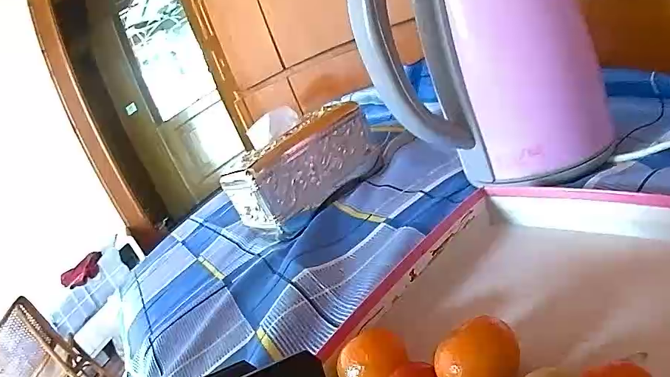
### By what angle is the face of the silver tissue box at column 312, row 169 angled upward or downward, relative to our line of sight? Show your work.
Normal (right, down, forward): (0.51, 0.00, -0.86)
Result: 3° up

